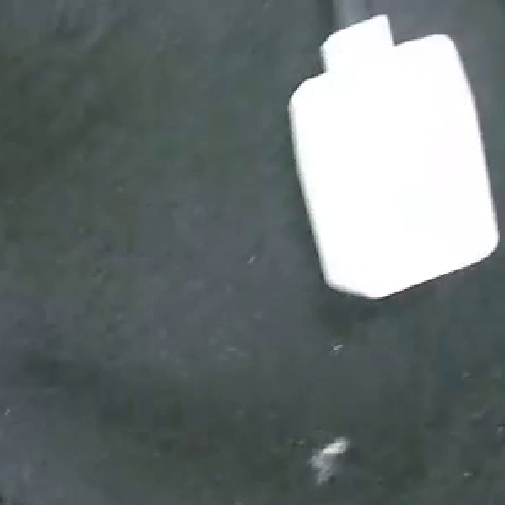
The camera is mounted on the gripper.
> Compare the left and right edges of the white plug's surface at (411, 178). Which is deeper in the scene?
the right edge
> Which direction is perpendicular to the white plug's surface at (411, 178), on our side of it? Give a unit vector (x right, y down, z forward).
(0.35, 0.15, -0.92)
